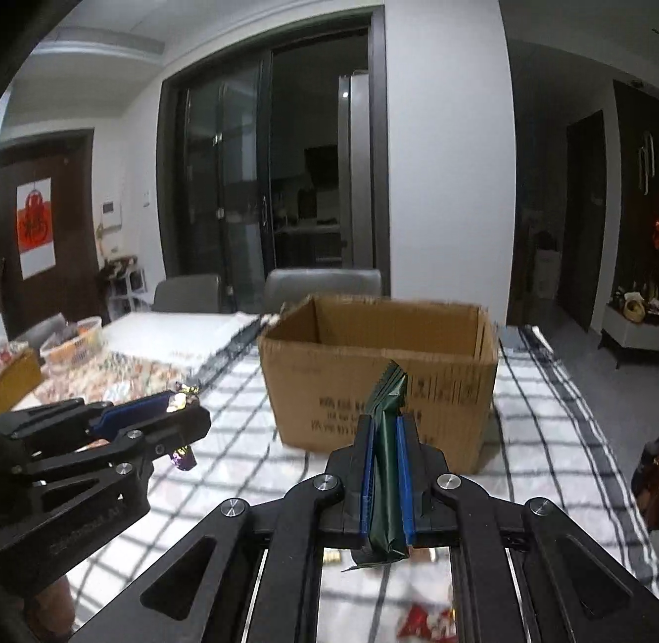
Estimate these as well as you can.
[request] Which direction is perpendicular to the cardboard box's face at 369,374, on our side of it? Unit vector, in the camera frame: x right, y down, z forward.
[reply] [-0.37, 0.39, -0.84]
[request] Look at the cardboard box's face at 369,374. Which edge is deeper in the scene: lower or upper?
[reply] the lower edge
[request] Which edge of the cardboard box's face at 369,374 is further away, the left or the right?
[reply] the left edge
